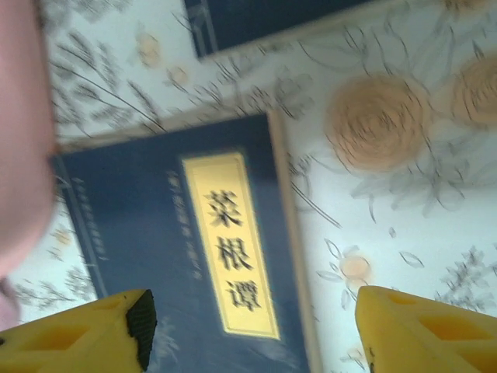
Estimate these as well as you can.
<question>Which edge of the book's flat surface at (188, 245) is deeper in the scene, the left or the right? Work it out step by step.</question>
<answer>Normal (right, down, forward): [-0.33, 0.28, -0.90]
Result: Left.</answer>
